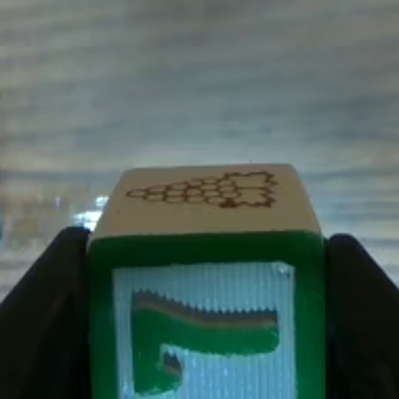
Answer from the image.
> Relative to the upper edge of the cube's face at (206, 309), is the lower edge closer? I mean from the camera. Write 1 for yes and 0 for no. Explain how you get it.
Normal (right, down, forward): [-0.03, 0.35, -0.94]
Result: 0
